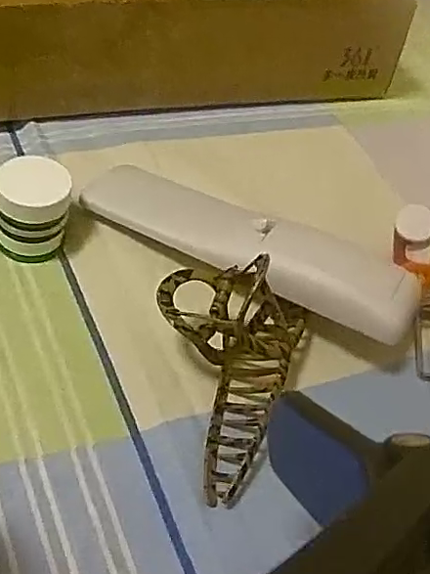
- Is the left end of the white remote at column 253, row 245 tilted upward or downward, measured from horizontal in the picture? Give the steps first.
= Ends: left column 86, row 179; right column 418, row 313
Result: Up
